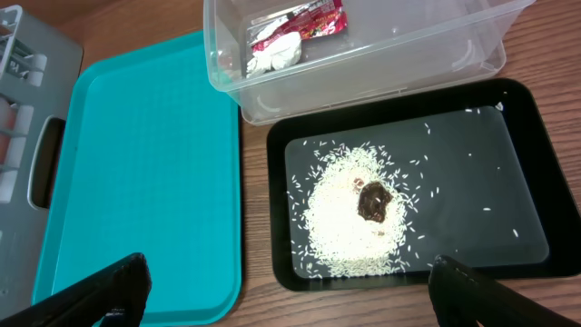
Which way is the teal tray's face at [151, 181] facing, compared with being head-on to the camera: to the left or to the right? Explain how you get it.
Normal (right, down, forward): [-0.26, -0.30, -0.92]
Result: Left.
